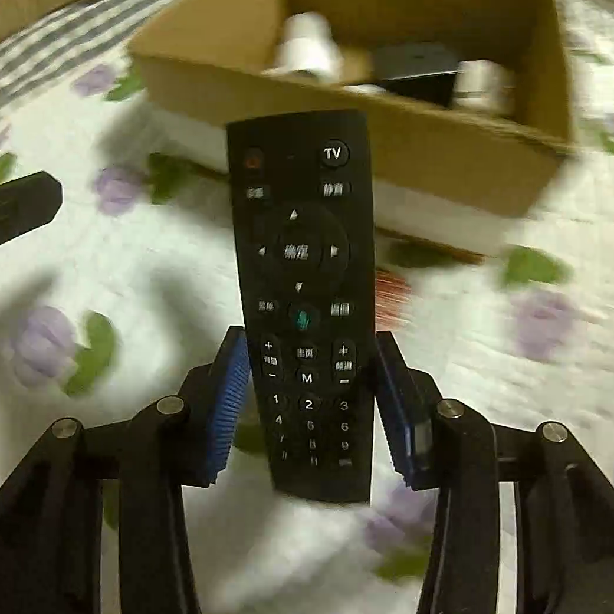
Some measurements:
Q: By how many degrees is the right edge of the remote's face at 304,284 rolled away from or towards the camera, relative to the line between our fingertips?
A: towards the camera by 8°
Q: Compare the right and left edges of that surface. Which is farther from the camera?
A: the left edge
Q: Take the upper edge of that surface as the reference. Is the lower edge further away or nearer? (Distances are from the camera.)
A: further away
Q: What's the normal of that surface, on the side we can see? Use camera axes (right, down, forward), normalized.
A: x=-0.15, y=0.34, z=-0.93
